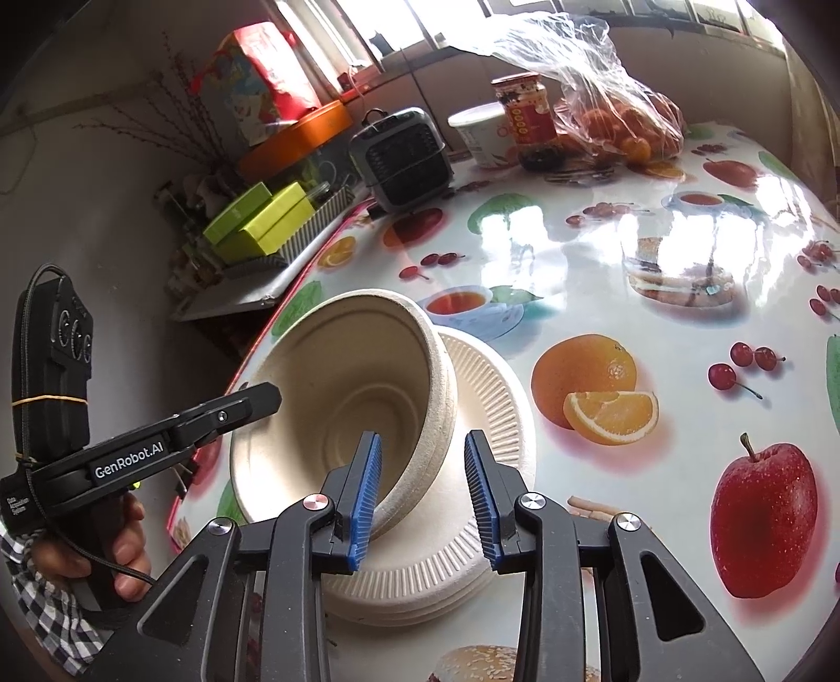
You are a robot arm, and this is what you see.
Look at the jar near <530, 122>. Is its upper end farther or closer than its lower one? closer
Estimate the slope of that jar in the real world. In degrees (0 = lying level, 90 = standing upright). 88 degrees
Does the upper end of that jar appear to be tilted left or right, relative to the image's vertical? left
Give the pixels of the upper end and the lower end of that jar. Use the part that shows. <510, 75> and <547, 171>
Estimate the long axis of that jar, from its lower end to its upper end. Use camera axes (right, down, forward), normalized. (-0.44, -0.62, -0.64)
